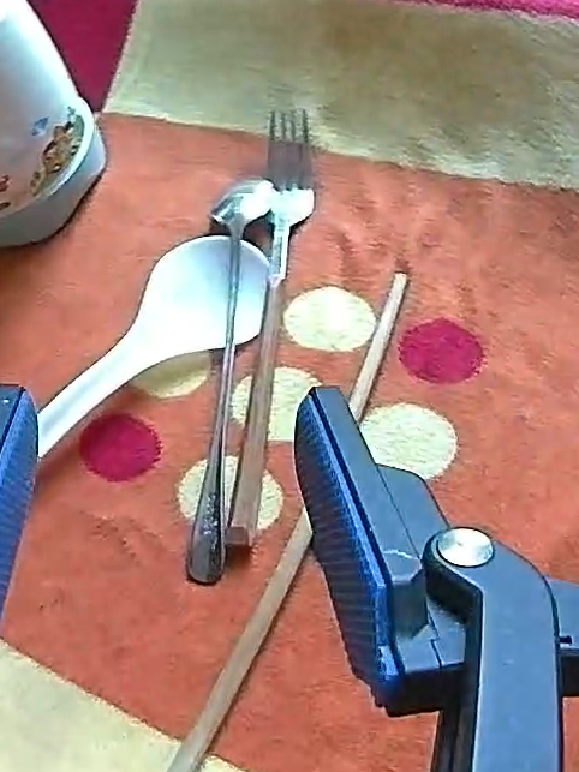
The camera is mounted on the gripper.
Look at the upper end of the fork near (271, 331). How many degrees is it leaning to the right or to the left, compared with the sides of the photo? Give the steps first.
Ends: upper (298, 111); lower (235, 548)
Result: 8° right

